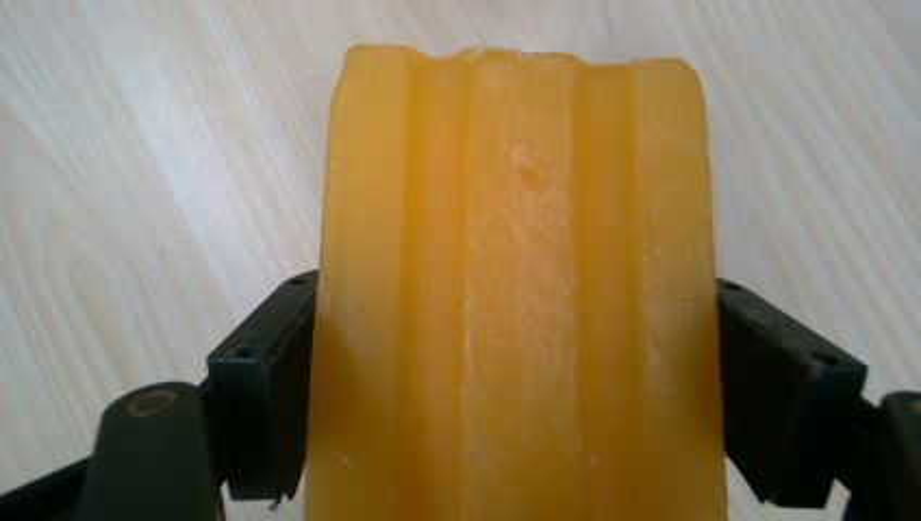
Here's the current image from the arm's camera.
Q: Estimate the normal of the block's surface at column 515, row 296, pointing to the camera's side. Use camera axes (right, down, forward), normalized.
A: (-0.02, -0.13, -0.99)
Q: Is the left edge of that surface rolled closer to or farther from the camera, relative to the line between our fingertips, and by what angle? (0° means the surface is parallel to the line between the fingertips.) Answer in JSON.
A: {"direction": "farther", "degrees": 1}
